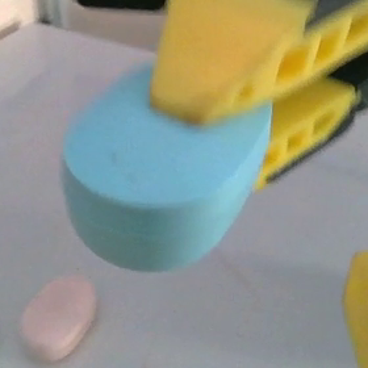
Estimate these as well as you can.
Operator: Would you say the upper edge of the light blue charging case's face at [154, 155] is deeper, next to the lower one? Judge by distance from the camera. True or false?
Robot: True.
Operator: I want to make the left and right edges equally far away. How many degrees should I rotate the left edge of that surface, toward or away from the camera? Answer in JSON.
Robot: {"turn": "away", "degrees": 6}
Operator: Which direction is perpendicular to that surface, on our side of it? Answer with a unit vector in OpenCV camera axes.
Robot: x=0.10, y=-0.72, z=-0.68
